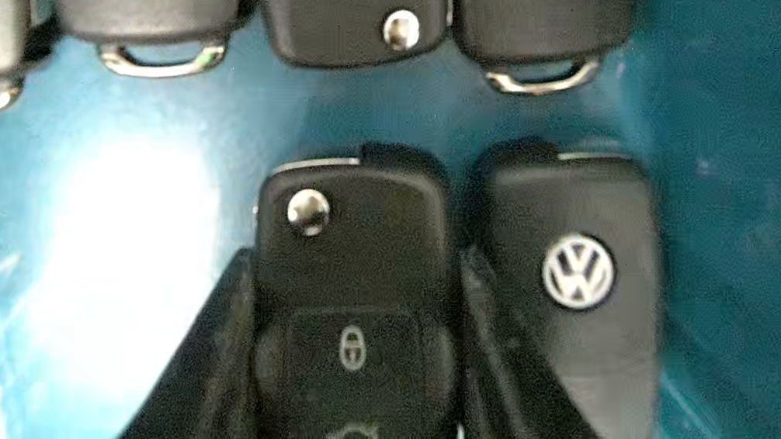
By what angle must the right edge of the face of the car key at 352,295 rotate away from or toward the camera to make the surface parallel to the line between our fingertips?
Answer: Turn it 1 degree toward the camera
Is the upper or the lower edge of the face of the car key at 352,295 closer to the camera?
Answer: Upper
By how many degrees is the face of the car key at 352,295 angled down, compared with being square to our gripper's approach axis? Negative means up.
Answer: -42
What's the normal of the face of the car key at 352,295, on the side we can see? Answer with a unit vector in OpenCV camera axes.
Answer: (0.03, 0.14, -0.99)
